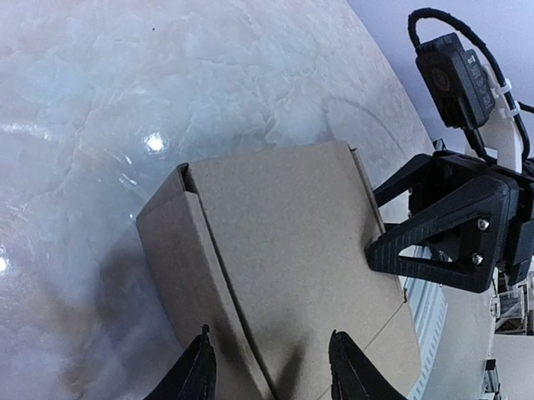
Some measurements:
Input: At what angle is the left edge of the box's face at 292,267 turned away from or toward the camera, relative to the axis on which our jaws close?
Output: toward by 37°
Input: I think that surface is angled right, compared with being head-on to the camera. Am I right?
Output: yes
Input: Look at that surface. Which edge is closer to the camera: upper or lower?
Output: lower
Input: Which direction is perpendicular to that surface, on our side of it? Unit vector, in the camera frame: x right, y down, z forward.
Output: (0.59, -0.30, -0.75)
